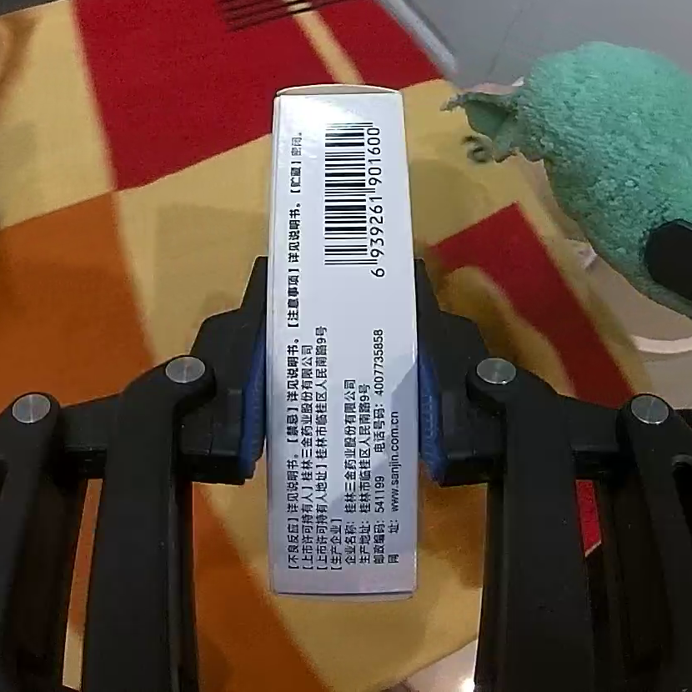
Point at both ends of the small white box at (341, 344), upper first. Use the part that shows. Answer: (339, 85) and (341, 597)
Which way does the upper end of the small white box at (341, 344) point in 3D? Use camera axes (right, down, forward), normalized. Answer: x=-0.01, y=-1.00, z=0.00
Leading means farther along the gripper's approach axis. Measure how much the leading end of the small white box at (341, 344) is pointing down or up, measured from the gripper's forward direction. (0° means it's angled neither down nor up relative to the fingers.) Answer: up by 53 degrees
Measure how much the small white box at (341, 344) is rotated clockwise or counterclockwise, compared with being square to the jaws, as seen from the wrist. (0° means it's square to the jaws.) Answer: 0 degrees
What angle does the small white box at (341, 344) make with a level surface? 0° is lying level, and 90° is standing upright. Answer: 16 degrees
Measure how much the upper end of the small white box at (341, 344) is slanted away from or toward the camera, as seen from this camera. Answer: 0 degrees
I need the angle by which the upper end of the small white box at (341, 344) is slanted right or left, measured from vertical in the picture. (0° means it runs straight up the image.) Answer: 0 degrees
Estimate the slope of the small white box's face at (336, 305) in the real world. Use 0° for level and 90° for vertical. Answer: 19 degrees
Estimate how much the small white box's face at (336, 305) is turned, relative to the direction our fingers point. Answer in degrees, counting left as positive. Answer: 2
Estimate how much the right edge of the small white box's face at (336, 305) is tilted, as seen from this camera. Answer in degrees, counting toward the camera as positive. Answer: 1
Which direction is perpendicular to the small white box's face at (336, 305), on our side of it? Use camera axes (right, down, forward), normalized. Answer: x=0.00, y=0.00, z=-1.00
